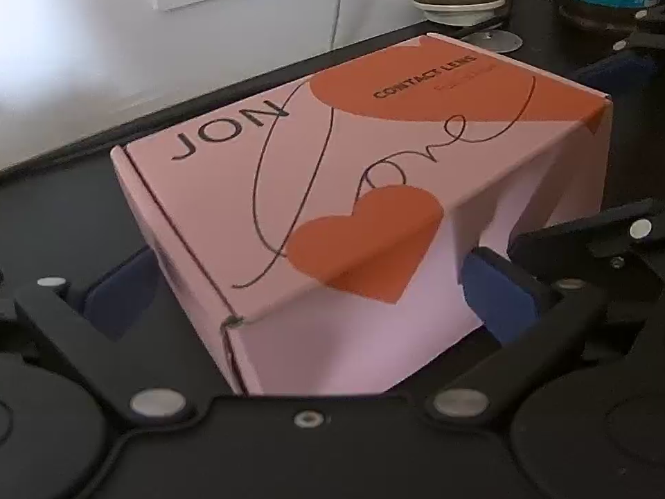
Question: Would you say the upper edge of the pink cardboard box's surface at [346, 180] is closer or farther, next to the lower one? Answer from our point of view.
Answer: Farther.

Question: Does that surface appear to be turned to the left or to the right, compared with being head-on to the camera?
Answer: To the left.

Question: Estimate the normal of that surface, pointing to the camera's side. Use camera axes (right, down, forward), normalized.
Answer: x=-0.09, y=-0.73, z=-0.67

